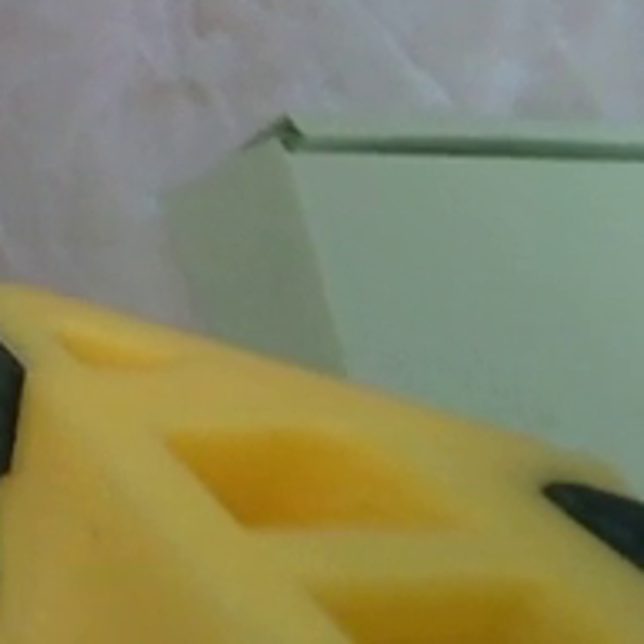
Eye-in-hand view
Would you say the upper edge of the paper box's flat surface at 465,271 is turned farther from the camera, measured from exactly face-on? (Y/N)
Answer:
Y
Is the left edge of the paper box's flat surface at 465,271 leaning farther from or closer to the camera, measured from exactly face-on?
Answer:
Closer.
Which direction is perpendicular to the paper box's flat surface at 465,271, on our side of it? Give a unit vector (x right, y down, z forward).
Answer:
[0.53, -0.26, -0.80]
